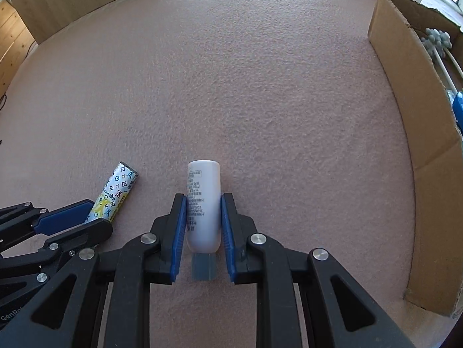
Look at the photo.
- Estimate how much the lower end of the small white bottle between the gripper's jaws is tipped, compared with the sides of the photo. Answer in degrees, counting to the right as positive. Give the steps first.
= Ends: lower (204, 280); upper (204, 160)
Result: 0
